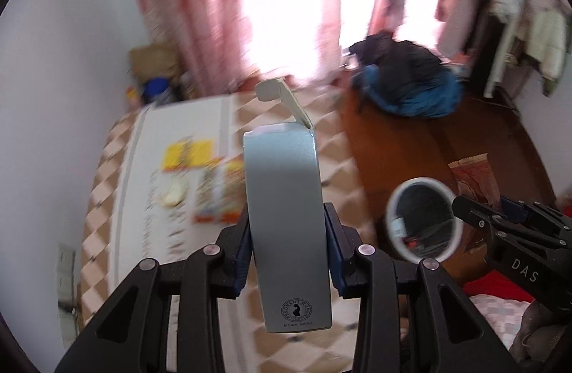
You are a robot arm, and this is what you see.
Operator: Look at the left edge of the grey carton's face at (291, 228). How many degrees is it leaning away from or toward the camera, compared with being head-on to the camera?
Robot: 0 degrees
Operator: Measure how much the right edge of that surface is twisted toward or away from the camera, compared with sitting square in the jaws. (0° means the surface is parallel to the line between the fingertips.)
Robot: 2 degrees toward
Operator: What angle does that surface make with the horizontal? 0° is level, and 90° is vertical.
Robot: 24 degrees
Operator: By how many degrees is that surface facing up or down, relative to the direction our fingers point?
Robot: 25 degrees up
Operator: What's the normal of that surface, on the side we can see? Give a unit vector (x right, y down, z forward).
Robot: [-0.02, -0.01, -1.00]
